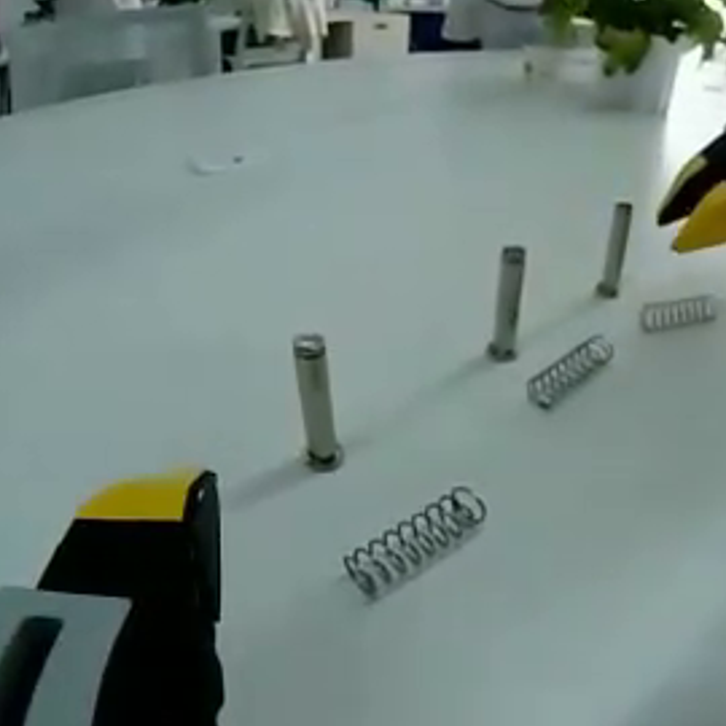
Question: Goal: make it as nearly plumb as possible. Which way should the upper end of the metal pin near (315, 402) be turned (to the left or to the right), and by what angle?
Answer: Turn it to the right by 1 degree

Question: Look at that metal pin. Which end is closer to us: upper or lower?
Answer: The upper end

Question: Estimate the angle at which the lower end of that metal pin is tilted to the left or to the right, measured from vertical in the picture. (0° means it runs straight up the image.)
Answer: To the right by 8 degrees

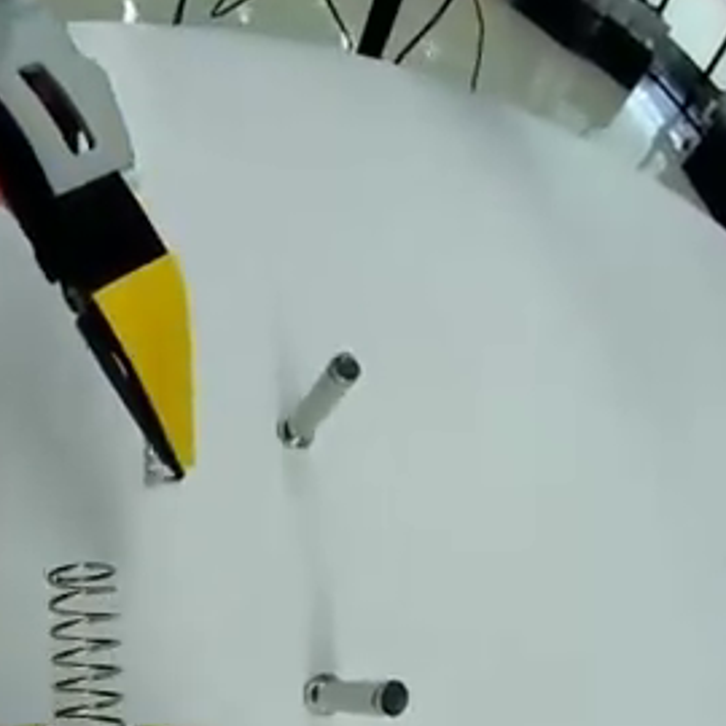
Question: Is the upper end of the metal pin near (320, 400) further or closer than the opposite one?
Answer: Closer

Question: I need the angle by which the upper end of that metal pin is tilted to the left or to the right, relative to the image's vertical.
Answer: To the right by 39 degrees

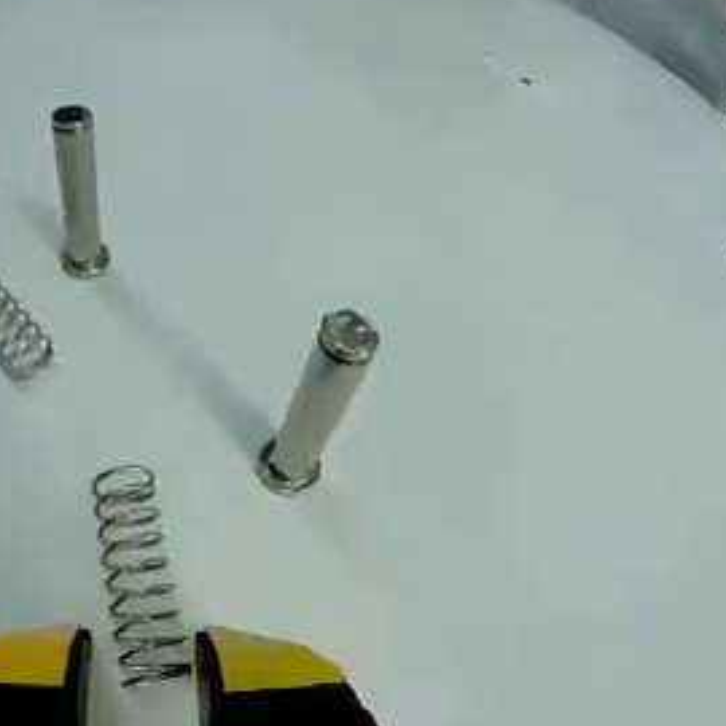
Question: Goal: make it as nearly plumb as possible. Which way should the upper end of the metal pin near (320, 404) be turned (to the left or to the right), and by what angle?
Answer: Turn it to the left by 1 degree

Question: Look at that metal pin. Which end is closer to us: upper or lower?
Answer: The upper end

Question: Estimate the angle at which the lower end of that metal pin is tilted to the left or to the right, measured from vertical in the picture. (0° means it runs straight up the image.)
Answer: To the left by 26 degrees

